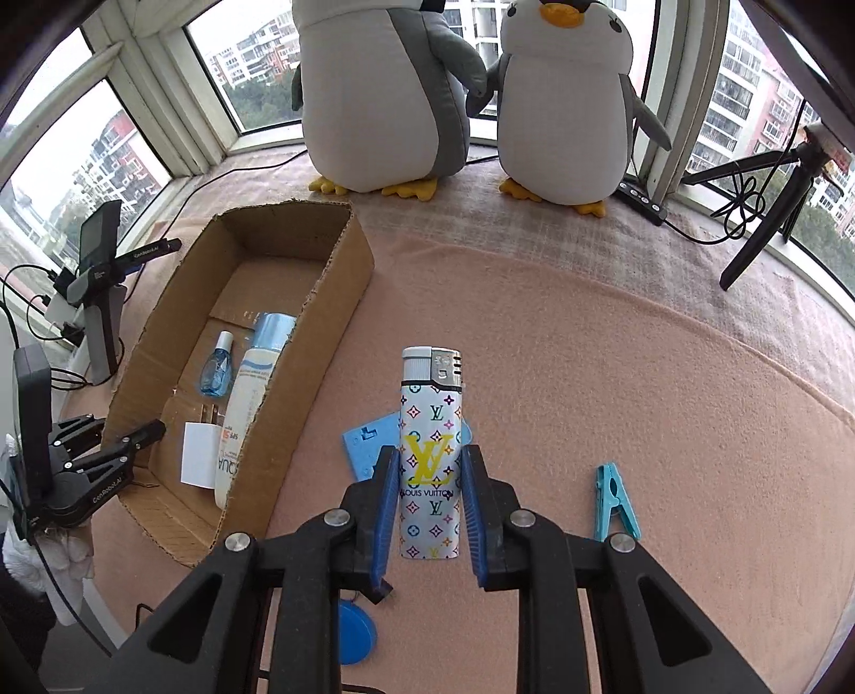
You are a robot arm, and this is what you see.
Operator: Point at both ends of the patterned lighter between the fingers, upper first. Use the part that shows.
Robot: column 433, row 346 and column 428, row 559
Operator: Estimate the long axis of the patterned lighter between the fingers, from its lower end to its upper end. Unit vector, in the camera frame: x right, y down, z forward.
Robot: [0.02, -0.96, 0.27]
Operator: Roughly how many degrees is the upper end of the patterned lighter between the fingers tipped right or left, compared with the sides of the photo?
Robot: 1° right
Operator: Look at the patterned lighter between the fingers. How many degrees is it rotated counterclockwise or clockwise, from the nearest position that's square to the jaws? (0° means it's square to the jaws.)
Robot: 1° clockwise
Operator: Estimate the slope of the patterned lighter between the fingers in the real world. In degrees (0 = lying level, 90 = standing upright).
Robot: 11°
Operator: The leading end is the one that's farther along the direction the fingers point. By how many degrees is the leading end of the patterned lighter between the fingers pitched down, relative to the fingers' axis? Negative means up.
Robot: -64
